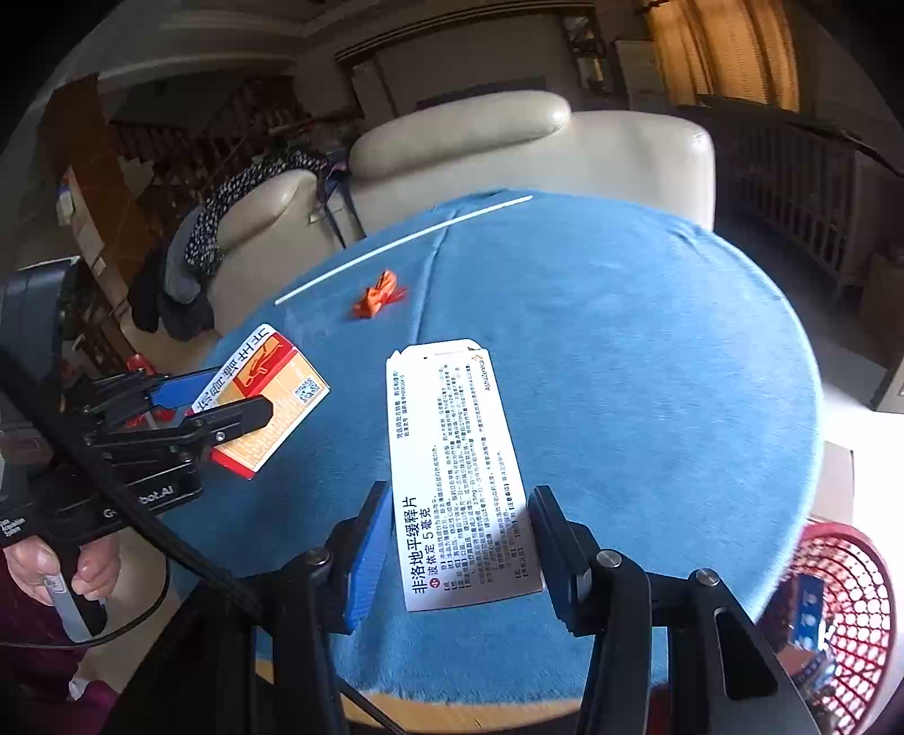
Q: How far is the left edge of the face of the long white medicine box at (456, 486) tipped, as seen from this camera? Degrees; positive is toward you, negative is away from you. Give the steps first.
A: Normal (right, down, forward): (-0.08, -0.62, -0.78)
Result: -4
